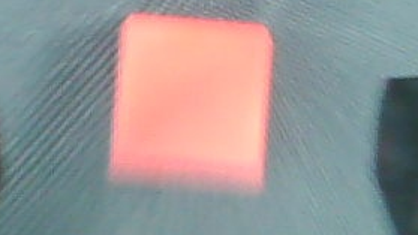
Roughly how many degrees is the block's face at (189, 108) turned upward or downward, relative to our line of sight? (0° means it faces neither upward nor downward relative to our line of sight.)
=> down by 5 degrees
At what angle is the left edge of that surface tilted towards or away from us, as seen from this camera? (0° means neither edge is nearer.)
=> 0 degrees
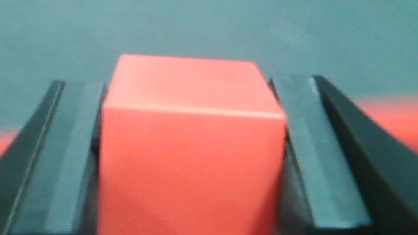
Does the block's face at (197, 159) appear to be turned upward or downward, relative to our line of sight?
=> down
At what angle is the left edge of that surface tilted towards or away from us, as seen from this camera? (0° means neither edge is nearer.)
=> 0 degrees
